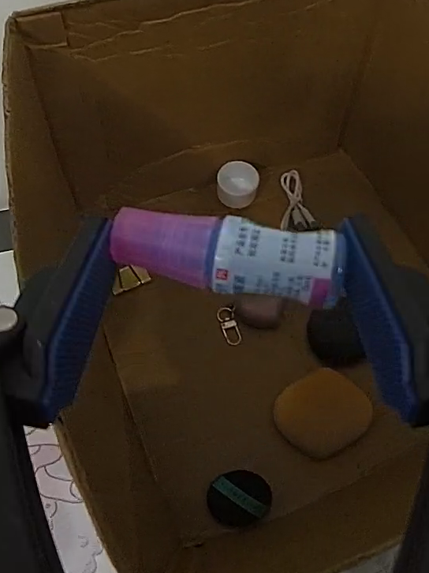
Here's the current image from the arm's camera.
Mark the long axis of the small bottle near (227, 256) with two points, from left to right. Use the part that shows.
(111, 229) and (344, 276)

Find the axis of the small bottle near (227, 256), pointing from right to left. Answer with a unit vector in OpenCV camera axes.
x=-0.95, y=-0.21, z=0.23

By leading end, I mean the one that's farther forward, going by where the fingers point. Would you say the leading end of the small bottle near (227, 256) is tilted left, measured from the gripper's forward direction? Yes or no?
Yes.

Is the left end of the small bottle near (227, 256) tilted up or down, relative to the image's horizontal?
Up.

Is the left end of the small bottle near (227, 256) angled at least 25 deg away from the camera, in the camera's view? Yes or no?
No.

